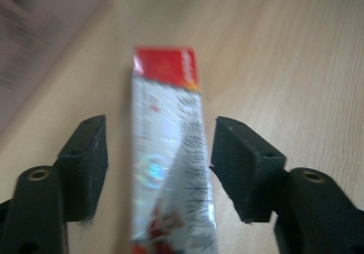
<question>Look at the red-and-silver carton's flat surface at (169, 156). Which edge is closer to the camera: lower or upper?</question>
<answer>the lower edge</answer>
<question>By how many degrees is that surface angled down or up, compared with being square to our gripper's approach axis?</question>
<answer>42° up</answer>
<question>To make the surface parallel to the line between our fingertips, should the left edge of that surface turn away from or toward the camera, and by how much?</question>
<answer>turn it 1° away from the camera</answer>
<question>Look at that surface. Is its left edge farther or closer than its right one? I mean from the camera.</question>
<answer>closer</answer>
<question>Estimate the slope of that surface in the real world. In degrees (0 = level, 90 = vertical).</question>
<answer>2°</answer>
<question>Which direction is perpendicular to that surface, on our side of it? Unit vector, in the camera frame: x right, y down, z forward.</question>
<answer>(0.18, -0.42, -0.89)</answer>
